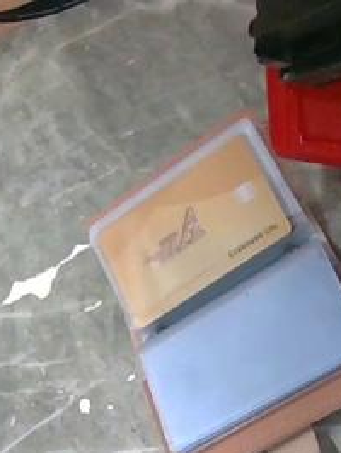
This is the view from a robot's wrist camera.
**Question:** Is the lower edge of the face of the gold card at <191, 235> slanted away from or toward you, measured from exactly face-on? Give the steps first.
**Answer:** Normal (right, down, forward): x=-0.44, y=-0.32, z=-0.84
Result: Toward

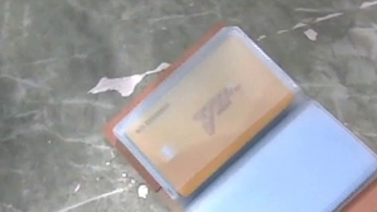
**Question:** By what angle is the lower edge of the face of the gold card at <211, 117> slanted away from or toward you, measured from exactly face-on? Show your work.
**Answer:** Normal (right, down, forward): x=-0.19, y=-0.37, z=-0.91
Result: 21° toward

